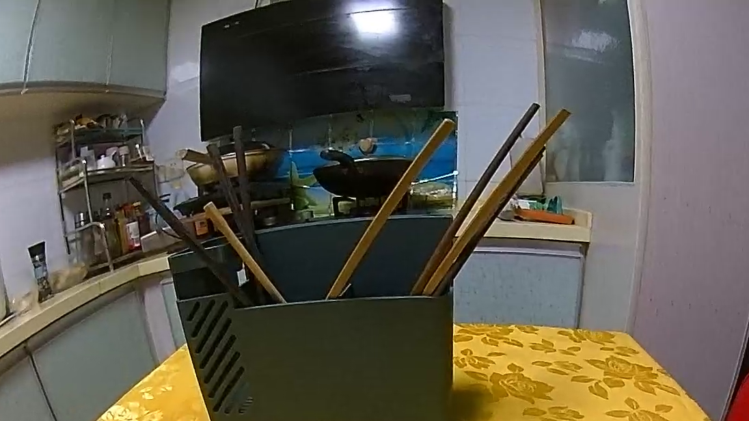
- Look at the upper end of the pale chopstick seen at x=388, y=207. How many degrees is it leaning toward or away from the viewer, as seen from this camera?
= Toward by 25°.
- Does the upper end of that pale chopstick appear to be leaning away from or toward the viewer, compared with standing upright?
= Toward.
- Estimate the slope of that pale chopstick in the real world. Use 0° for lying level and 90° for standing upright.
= 50°.
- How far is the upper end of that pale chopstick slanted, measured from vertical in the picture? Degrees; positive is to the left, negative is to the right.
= -34
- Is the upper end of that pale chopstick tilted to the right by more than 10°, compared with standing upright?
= Yes.
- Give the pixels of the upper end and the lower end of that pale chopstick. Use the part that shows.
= x=451, y=120 and x=330, y=299
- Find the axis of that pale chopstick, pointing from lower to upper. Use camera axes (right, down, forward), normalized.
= x=0.46, y=-0.78, z=-0.42
